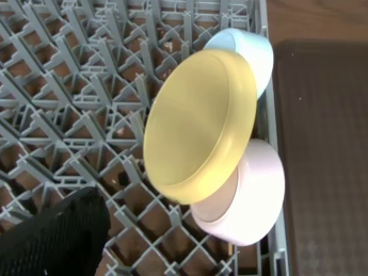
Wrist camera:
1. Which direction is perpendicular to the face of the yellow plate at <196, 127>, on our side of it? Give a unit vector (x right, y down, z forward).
[-0.78, -0.24, -0.58]
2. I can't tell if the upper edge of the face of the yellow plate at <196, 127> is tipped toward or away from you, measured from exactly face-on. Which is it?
away from me
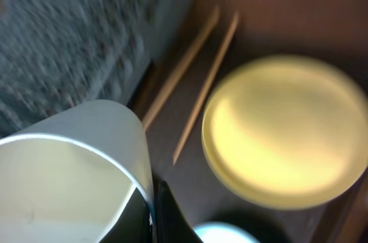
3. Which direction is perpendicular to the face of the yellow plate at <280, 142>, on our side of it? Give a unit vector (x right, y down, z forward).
[-0.30, -0.23, -0.93]
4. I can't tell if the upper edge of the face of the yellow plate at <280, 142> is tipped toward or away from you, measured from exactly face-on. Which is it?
away from me
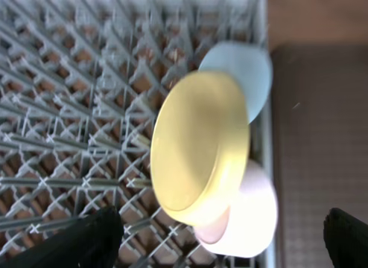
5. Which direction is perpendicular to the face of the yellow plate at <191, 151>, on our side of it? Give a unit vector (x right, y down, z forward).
[-0.84, -0.14, -0.53]
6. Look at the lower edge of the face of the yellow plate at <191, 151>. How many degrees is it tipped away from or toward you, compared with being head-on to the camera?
toward me by 9 degrees
